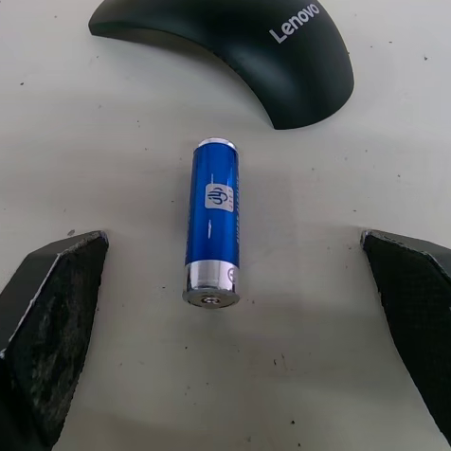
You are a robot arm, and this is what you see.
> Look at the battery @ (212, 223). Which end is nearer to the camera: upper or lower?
The lower end
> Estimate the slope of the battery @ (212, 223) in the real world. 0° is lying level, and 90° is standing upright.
1 degree
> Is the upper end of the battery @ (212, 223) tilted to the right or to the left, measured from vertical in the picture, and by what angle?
To the right by 1 degree
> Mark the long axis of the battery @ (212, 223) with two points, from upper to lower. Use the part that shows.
(213, 138) and (211, 308)
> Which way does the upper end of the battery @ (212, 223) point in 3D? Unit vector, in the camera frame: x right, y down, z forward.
[-0.01, -0.85, 0.53]
